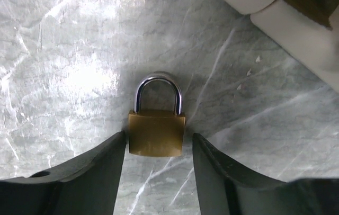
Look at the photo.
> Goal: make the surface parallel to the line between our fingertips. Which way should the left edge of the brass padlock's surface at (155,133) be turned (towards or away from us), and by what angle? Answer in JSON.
{"turn": "away", "degrees": 1}
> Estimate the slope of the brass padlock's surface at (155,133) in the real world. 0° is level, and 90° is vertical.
7°.
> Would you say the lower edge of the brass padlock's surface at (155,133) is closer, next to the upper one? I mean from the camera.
No.
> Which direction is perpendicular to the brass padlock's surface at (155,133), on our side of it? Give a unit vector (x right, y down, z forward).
(0.01, 0.33, -0.94)
